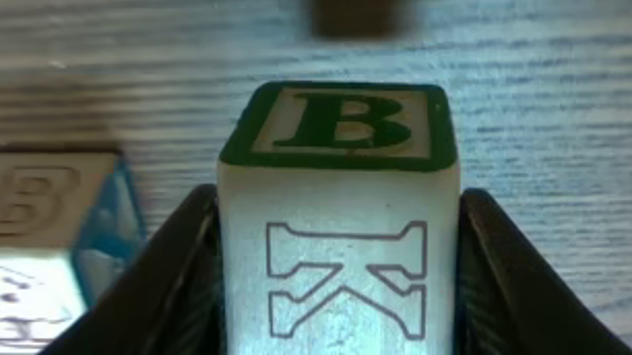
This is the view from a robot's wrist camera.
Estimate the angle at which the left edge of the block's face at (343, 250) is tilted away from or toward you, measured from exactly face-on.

0 deg

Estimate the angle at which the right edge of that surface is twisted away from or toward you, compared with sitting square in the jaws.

0 deg

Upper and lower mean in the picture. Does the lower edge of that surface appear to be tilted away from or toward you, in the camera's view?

away

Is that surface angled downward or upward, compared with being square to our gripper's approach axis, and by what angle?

16 deg up

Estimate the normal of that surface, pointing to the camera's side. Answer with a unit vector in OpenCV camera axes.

[-0.03, 0.41, -0.91]

